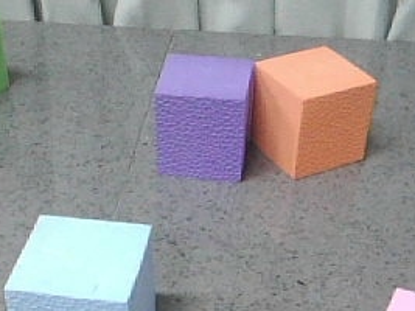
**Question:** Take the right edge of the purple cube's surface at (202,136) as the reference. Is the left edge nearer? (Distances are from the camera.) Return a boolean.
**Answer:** false

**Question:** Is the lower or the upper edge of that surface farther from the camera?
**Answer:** lower

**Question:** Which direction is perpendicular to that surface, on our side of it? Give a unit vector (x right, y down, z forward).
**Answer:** [-0.15, 0.50, -0.85]

